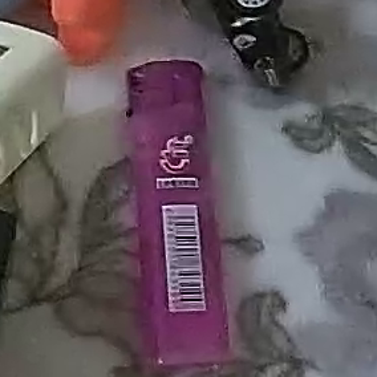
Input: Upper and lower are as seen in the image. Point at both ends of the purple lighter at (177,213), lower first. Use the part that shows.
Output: (188,368) and (163,59)
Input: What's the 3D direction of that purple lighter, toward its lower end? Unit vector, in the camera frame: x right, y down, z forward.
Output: x=0.08, y=0.91, z=-0.41
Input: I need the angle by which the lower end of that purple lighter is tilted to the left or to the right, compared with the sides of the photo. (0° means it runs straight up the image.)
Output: 5° right
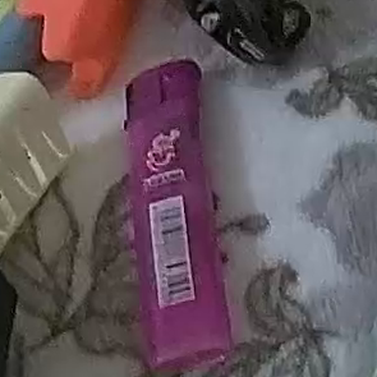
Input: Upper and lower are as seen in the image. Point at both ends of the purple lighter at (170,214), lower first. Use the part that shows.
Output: (188,367) and (162,61)
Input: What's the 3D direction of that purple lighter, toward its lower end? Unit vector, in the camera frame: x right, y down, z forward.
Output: x=0.10, y=0.84, z=-0.53
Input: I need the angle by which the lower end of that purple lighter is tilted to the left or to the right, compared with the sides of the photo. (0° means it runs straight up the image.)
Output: 5° right
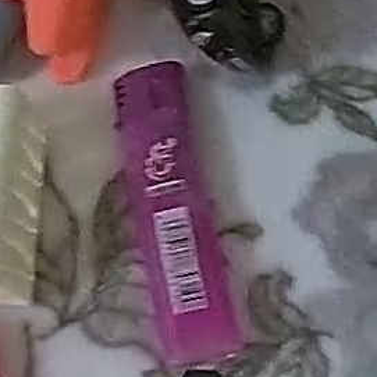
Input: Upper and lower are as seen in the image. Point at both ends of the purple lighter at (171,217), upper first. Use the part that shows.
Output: (142,65) and (206,369)
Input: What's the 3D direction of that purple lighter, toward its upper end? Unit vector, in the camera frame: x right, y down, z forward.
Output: x=-0.20, y=-0.92, z=0.35
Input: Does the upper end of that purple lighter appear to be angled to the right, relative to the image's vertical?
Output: no
